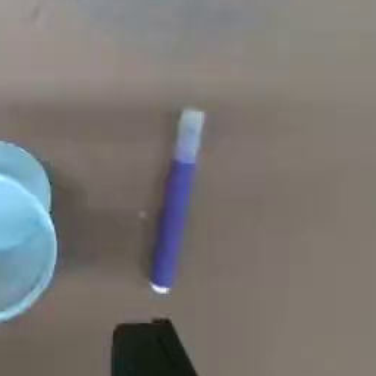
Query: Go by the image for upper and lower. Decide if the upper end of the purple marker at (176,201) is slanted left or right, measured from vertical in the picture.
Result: right
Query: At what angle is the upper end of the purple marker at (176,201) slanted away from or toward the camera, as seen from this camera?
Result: toward by 14°
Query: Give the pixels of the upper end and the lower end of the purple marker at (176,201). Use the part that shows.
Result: (195,110) and (157,292)
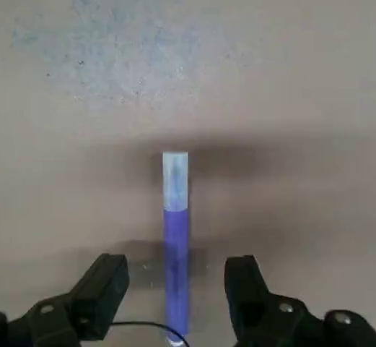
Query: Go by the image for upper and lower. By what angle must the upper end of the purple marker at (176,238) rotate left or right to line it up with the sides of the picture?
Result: turn it right by 1°
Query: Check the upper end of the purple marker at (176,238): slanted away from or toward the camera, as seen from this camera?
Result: toward
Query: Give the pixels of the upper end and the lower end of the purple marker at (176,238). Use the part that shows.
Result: (175,152) and (178,336)
